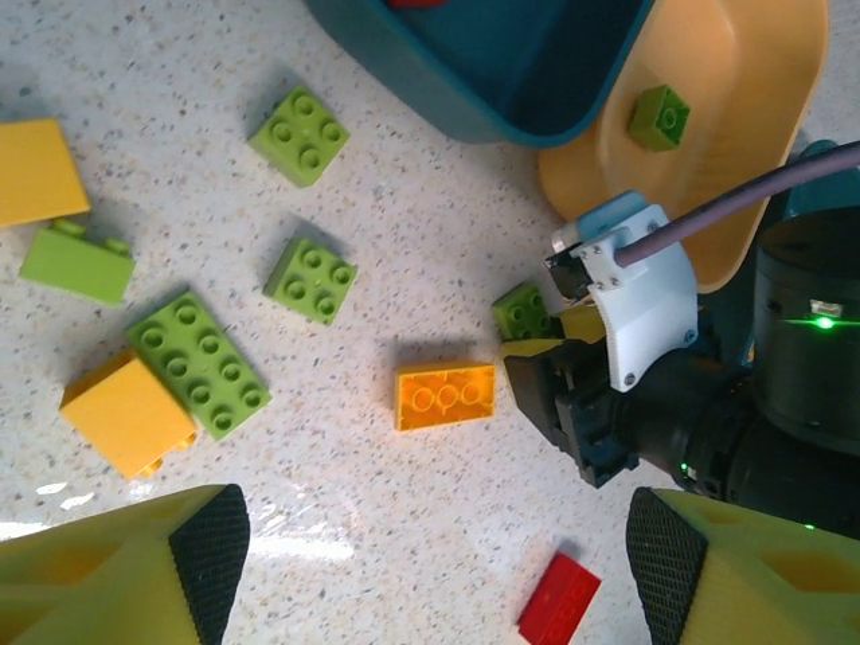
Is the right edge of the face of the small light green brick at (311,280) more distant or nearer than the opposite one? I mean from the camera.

more distant

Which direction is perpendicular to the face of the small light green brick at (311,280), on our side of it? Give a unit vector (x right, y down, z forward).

x=0.52, y=0.12, z=-0.85

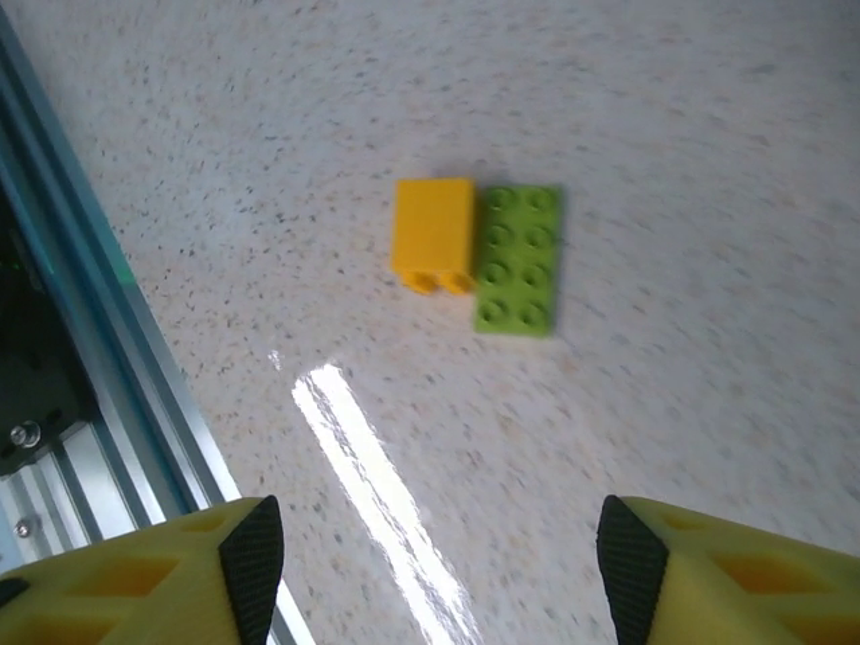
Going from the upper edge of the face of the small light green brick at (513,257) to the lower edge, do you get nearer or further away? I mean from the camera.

nearer

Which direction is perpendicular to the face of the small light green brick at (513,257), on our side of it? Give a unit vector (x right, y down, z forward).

x=-0.17, y=-0.09, z=-0.98

